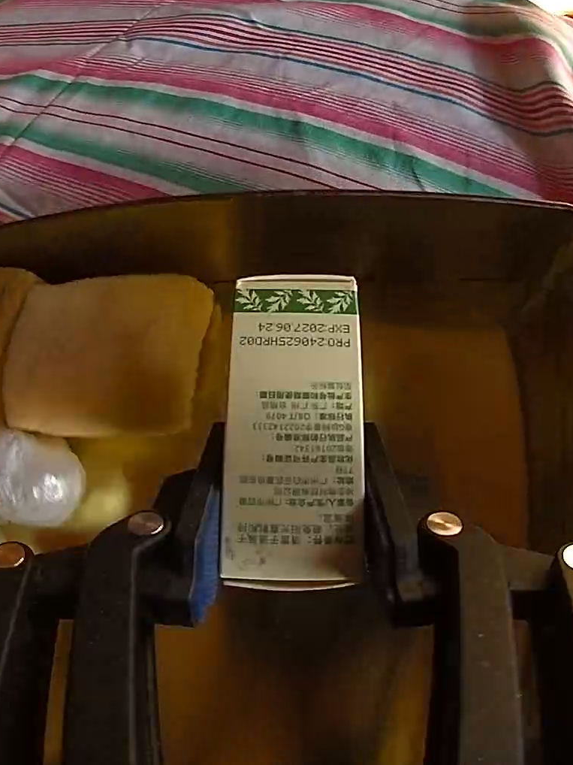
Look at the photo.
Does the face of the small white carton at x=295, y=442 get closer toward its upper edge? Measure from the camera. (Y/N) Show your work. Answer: Normal (right, down, forward): x=-0.03, y=-0.27, z=-0.96
Result: N
